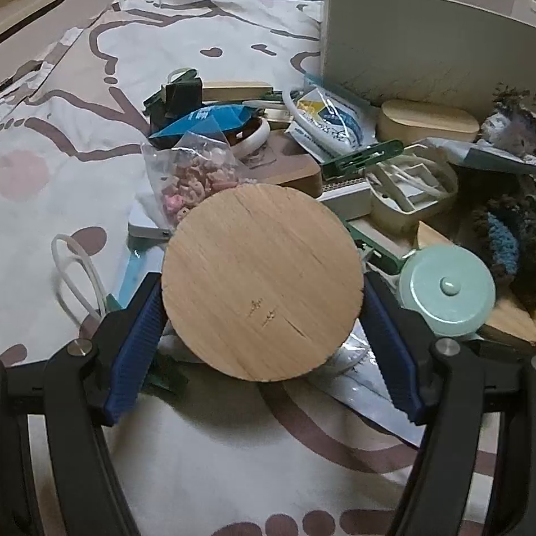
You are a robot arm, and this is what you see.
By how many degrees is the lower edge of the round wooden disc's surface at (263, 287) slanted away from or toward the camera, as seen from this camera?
toward the camera by 8°
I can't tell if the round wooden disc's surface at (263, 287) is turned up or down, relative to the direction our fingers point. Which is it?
up
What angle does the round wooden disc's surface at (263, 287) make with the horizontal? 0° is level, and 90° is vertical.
22°
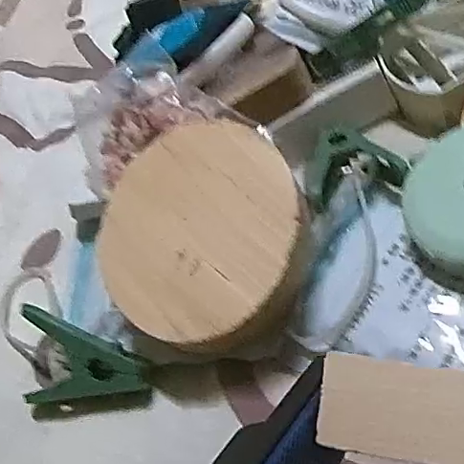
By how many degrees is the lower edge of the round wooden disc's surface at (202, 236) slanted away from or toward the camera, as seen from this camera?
toward the camera by 23°
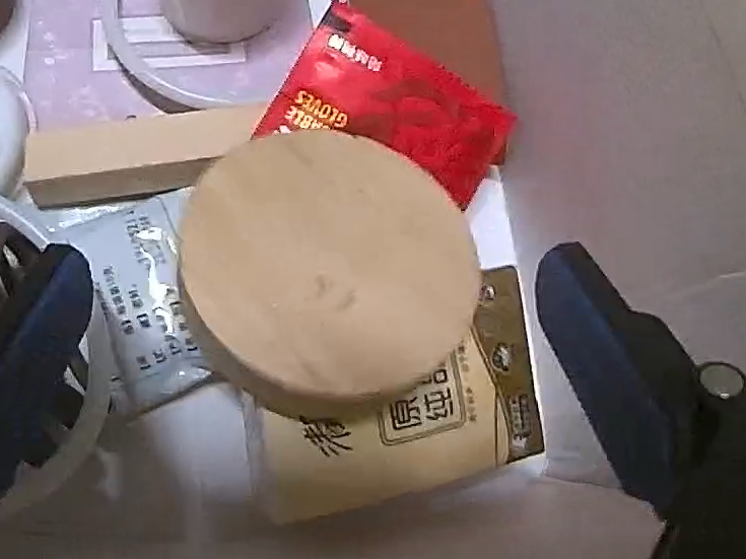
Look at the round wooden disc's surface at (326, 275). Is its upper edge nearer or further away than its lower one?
further away
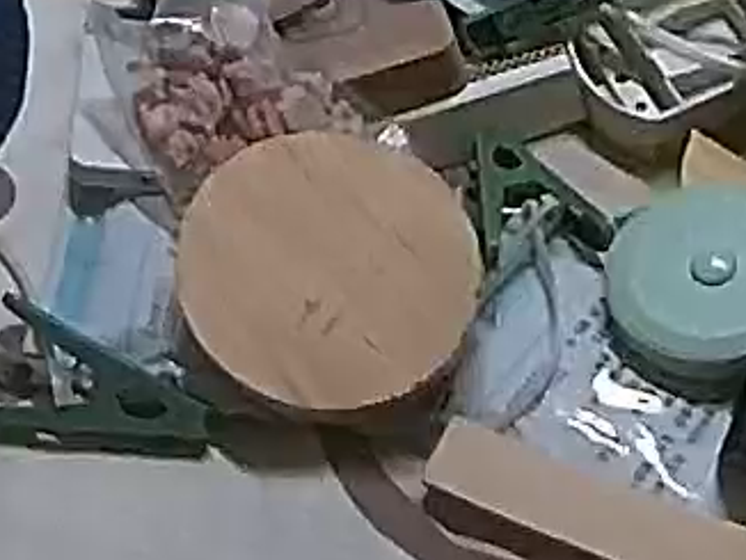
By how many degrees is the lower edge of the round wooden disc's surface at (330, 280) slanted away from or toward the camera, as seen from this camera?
toward the camera by 16°
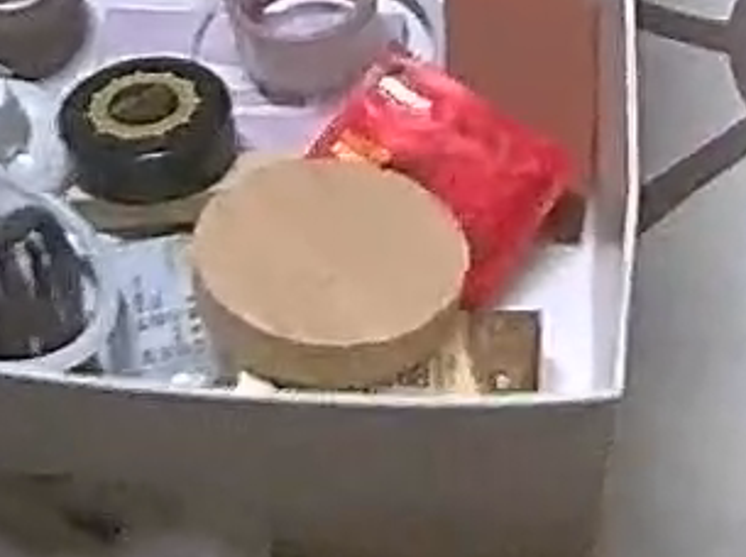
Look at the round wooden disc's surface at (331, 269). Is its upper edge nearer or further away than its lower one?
further away
